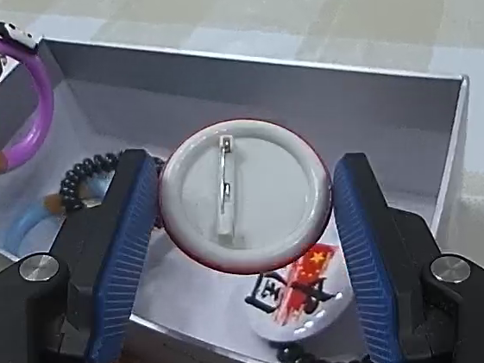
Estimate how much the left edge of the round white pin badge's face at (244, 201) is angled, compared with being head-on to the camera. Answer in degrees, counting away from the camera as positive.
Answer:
-3
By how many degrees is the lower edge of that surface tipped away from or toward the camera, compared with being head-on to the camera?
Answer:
21 deg toward.
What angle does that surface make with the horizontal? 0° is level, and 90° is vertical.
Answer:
23 deg.
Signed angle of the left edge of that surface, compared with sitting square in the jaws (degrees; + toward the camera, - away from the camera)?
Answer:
3
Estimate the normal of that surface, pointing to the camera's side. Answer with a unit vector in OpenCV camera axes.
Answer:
(0.05, -0.40, -0.92)
